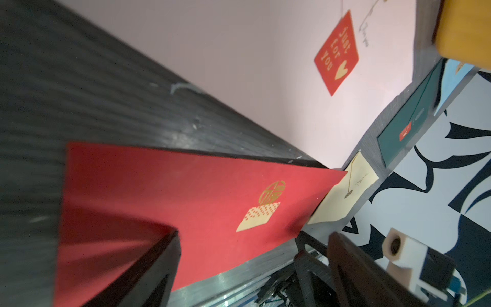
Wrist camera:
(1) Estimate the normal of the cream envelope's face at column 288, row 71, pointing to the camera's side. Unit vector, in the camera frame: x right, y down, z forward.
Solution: (0.52, 0.54, -0.67)
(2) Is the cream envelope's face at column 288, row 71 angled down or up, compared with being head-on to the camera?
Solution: Down
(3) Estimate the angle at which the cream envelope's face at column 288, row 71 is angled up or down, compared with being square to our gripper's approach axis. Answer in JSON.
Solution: {"direction": "down", "degrees": 11}
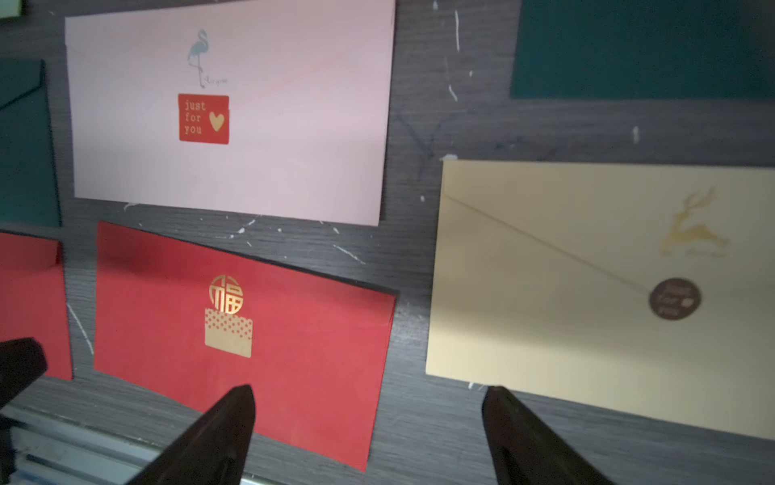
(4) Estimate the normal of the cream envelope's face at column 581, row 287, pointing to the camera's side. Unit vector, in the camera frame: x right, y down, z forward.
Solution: (-0.18, 0.13, -0.97)
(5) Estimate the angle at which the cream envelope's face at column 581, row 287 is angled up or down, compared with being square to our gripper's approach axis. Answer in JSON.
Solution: {"direction": "up", "degrees": 18}
